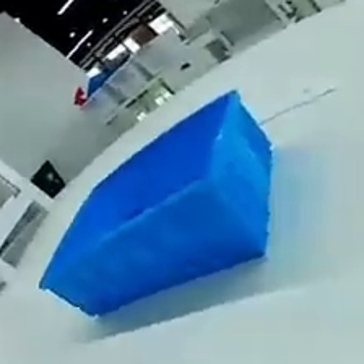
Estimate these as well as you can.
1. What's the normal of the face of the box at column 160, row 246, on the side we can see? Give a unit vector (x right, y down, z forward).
(-0.15, 0.63, -0.77)
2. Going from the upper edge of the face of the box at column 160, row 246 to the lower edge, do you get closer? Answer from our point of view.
no
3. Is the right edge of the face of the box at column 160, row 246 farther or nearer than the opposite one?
nearer
